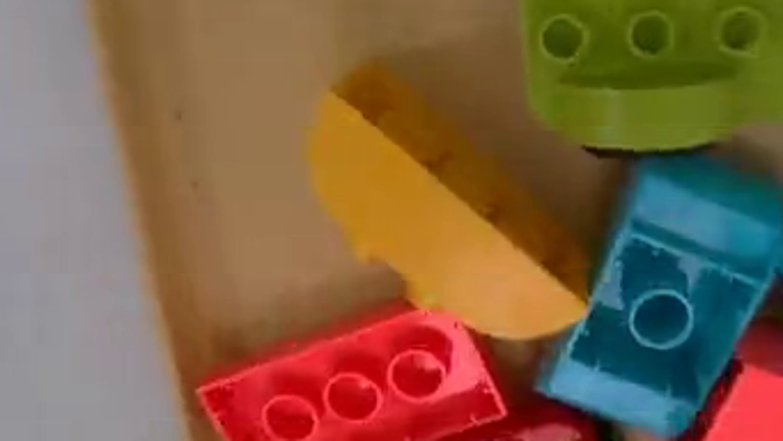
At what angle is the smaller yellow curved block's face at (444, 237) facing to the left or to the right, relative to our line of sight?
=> to the left by 8 degrees
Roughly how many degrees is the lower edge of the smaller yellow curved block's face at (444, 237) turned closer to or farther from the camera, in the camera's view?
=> farther from the camera by 19 degrees
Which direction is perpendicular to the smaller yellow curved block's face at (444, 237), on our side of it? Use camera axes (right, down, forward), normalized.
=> [-0.18, 0.31, -0.93]
